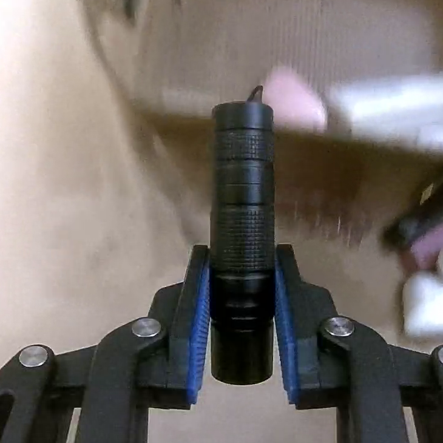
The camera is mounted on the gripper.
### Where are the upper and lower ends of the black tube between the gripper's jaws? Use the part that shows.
x=241, y=100 and x=242, y=384

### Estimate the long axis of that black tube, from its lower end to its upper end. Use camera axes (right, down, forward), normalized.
(0.00, -1.00, -0.01)

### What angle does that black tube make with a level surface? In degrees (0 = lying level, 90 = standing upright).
13°.

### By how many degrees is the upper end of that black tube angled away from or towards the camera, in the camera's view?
4° towards.

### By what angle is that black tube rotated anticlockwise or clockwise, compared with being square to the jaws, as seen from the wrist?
0°.

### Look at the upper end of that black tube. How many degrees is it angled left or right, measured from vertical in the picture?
0°.

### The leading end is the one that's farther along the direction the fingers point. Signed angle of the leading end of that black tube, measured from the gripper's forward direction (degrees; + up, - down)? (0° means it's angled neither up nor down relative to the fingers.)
65

